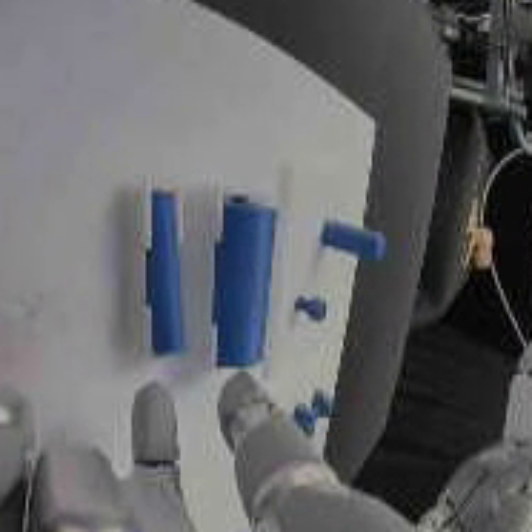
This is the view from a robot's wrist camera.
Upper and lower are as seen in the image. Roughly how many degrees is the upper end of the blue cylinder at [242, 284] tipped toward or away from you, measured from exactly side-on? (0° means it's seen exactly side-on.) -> 12° toward me
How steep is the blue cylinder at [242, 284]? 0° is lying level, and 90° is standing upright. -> 2°
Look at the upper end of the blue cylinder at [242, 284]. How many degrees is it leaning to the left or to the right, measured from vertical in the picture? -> 5° to the right
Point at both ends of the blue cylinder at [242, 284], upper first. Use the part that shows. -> [249, 199] and [234, 367]
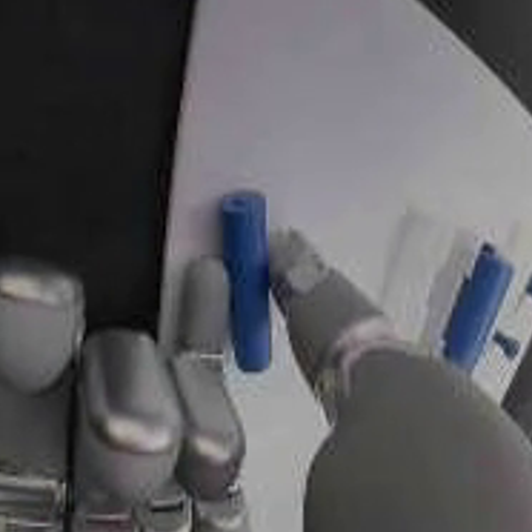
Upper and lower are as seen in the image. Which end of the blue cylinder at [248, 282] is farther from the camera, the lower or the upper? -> the lower end
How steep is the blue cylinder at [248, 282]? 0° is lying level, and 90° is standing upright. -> 11°
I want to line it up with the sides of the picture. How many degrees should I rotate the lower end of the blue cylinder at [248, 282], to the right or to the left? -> turn it 4° to the left
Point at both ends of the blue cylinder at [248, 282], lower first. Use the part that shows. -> [254, 371] and [241, 192]
